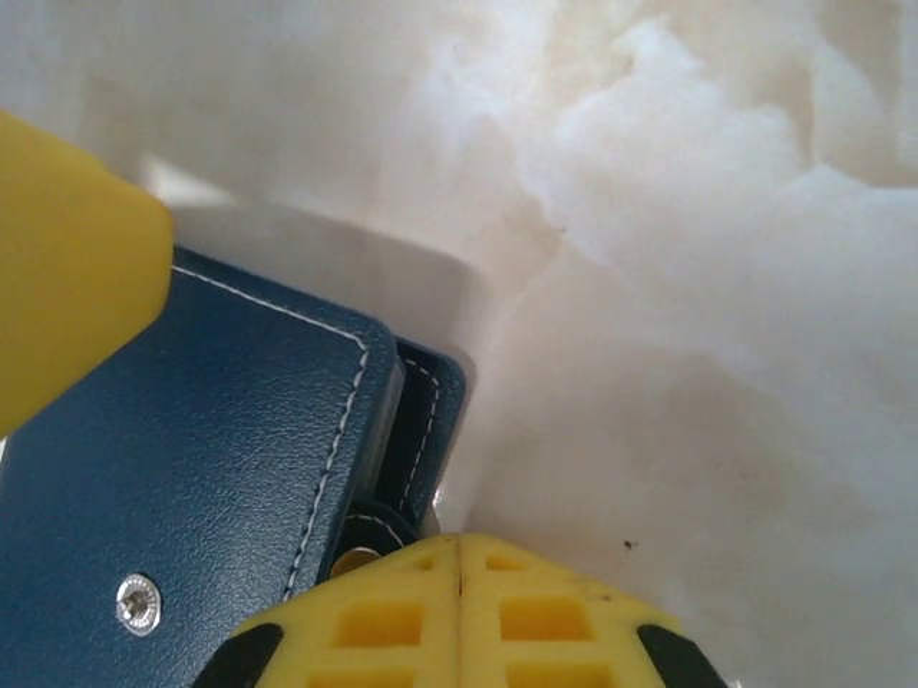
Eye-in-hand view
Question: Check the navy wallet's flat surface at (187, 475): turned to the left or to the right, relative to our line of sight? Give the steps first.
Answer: Normal (right, down, forward): (-0.28, 0.05, -0.96)
Result: Left

